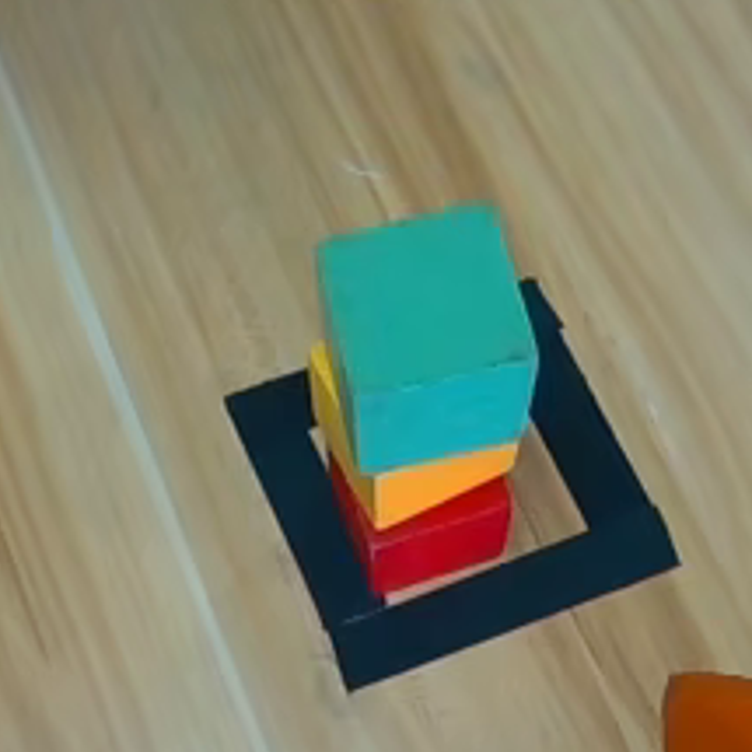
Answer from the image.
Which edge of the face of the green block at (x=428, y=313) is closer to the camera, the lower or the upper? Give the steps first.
Normal (right, down, forward): [-0.01, -0.42, -0.91]
Result: Lower
